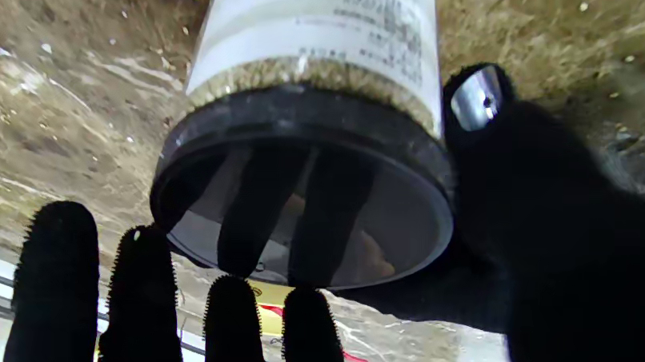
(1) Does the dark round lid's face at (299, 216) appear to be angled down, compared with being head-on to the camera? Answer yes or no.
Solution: Yes
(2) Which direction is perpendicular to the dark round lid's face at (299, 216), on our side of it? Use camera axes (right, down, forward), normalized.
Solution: (-0.06, 0.74, -0.67)
